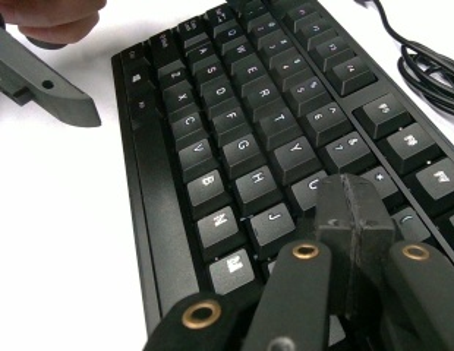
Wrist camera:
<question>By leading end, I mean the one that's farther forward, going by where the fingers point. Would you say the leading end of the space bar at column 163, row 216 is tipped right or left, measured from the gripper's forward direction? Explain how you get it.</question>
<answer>Ends: upper column 144, row 123; lower column 182, row 309
Axis, lower to upper (right, down, forward): x=-0.26, y=-0.77, z=0.58
Fingers: x=0.24, y=-0.29, z=0.93
Result: left</answer>
